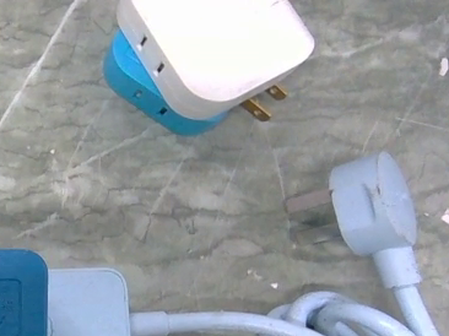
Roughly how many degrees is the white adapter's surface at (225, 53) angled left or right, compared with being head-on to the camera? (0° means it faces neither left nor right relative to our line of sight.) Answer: right by 28 degrees
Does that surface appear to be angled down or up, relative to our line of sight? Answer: up
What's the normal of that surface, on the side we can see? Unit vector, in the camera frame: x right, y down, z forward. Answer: x=0.44, y=-0.28, z=-0.85
